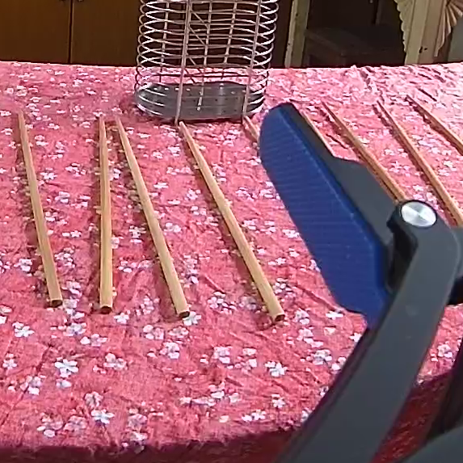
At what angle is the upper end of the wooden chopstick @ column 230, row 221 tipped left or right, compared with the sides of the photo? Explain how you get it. Ends: upper column 180, row 122; lower column 278, row 319
Result: 27 degrees left.
